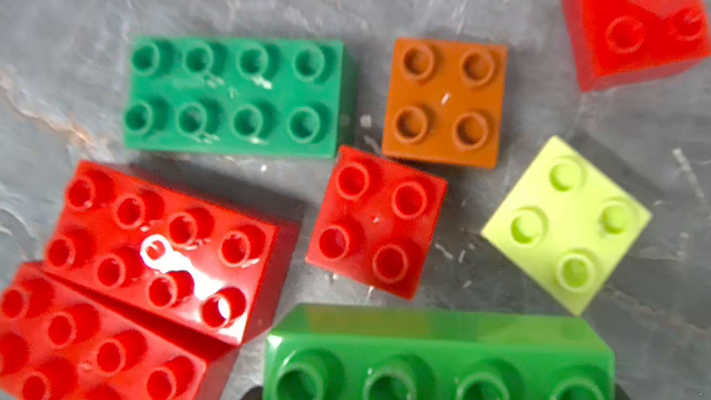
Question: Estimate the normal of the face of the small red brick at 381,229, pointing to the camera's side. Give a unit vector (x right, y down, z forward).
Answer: [-0.25, -0.03, -0.97]

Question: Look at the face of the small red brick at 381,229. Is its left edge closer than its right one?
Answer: no

